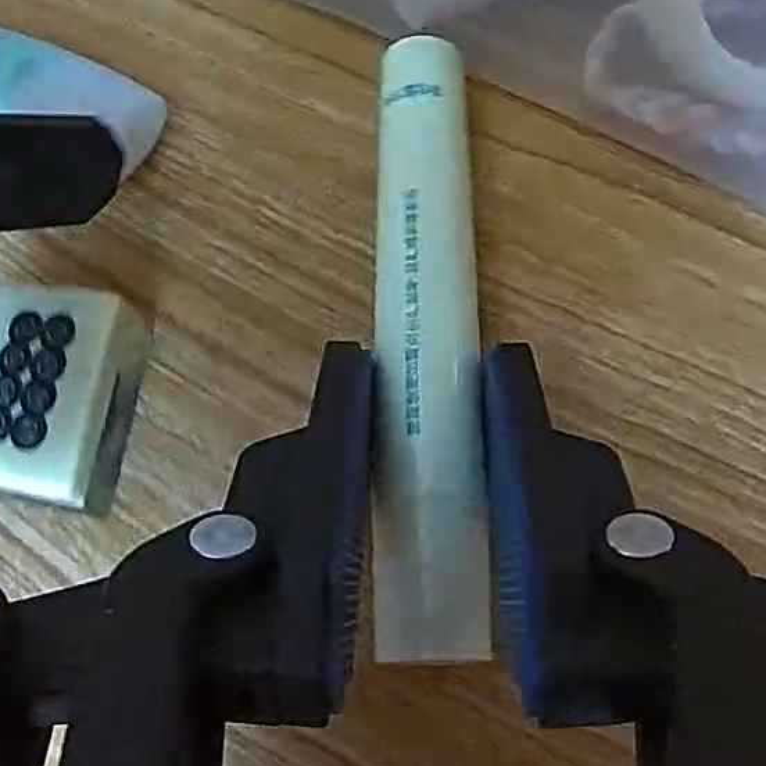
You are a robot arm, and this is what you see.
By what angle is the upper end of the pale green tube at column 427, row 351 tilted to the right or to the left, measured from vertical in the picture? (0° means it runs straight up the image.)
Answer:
to the left by 2 deg
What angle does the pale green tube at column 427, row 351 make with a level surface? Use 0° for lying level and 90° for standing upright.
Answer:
1 deg
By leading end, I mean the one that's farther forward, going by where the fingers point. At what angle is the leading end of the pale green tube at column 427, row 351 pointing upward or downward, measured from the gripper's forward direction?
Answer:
upward by 38 deg
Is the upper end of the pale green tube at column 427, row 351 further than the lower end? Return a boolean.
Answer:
true
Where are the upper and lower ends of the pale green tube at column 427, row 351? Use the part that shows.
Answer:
column 419, row 36 and column 435, row 664
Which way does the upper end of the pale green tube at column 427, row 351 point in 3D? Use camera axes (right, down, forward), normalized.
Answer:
x=0.00, y=-0.92, z=0.39
